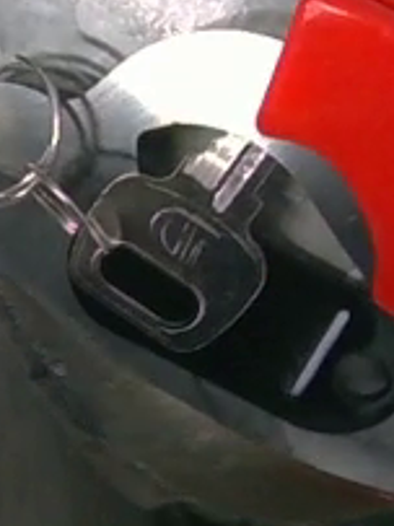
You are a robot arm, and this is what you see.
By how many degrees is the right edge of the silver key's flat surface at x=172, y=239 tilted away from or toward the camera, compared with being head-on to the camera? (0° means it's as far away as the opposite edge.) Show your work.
Normal (right, down, forward): x=-0.11, y=0.24, z=-0.97
Result: Toward by 7 deg.
